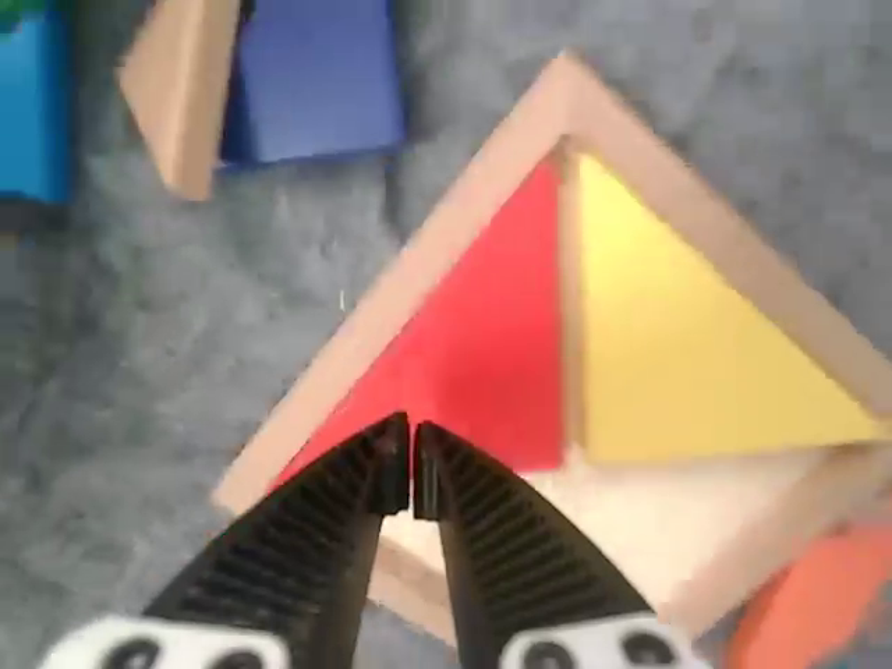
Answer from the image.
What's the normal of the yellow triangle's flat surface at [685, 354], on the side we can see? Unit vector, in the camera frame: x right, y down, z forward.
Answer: x=-0.06, y=0.29, z=-0.96
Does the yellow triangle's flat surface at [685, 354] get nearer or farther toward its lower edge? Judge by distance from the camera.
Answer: farther
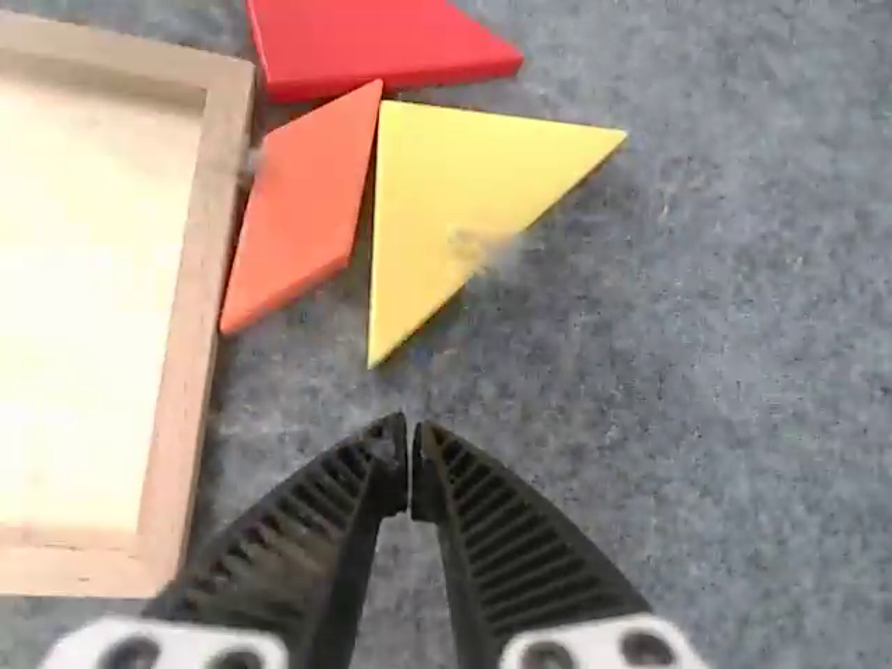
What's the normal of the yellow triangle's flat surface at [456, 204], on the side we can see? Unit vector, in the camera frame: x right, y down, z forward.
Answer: x=0.22, y=-0.20, z=-0.96
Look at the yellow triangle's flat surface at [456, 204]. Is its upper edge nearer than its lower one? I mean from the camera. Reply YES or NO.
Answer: NO
